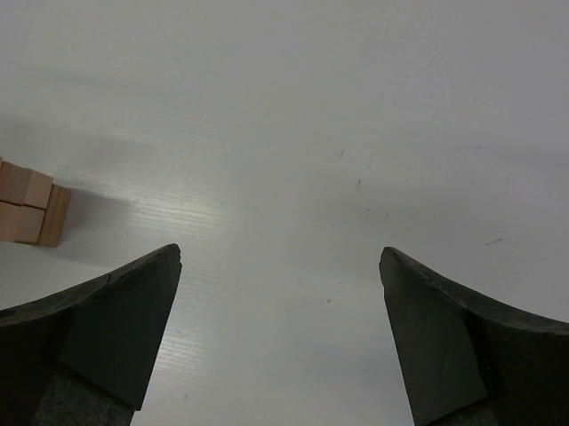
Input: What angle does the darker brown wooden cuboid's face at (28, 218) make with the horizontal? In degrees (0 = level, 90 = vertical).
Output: 89°
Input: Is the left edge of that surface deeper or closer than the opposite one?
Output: Closer
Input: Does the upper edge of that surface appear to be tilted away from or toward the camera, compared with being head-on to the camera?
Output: Toward
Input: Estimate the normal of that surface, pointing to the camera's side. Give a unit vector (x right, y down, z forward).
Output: x=0.99, y=0.14, z=0.00
